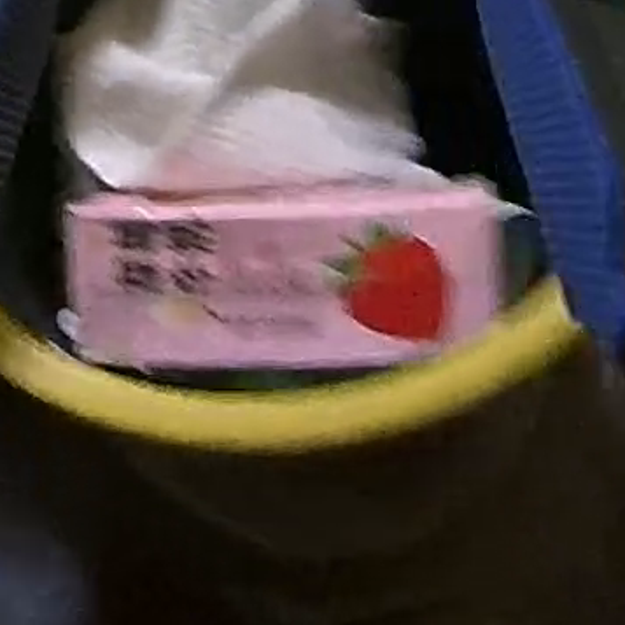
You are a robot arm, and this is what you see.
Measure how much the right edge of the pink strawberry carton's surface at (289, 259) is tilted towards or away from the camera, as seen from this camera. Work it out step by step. Normal (right, down, forward): [-0.22, 0.25, -0.94]
Result: towards by 14 degrees
